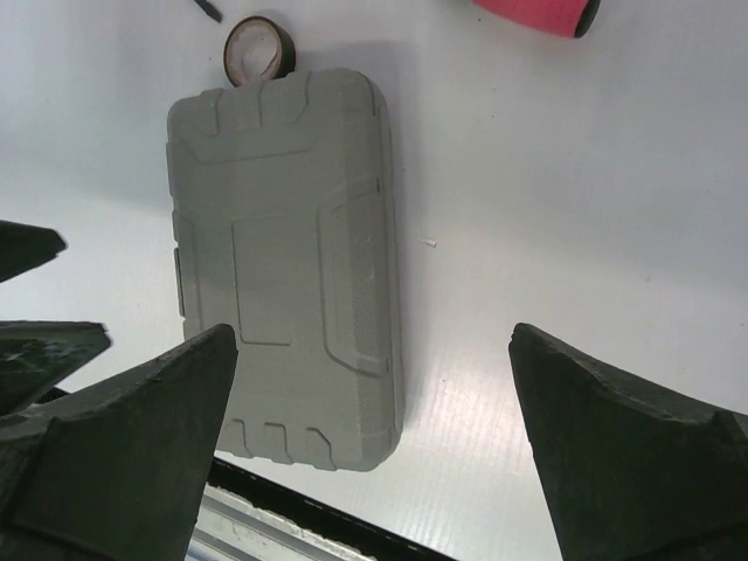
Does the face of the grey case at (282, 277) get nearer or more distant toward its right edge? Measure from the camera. nearer
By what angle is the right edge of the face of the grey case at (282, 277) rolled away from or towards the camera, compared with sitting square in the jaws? towards the camera by 21 degrees
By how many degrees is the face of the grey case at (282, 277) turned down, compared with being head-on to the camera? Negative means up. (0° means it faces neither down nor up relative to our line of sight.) 7
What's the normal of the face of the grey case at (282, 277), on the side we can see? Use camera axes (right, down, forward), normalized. [-0.35, 0.11, -0.93]
